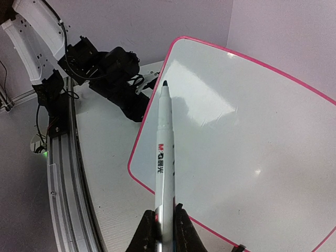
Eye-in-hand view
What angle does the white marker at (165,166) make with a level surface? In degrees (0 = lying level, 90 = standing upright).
18 degrees
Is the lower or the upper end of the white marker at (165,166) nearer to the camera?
lower
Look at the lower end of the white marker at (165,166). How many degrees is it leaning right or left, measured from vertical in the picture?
left by 1 degree
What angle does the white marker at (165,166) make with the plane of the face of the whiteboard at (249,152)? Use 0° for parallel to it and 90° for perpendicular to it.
27 degrees
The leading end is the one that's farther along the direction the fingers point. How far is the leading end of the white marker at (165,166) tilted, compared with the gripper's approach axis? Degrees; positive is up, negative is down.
40
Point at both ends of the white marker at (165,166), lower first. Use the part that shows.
(164,251) and (165,80)
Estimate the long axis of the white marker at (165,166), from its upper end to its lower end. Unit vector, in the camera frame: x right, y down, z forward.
(0.00, 0.92, -0.39)
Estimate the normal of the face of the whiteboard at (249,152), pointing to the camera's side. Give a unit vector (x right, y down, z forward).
(-0.48, 0.11, -0.87)
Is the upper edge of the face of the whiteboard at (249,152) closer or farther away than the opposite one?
closer
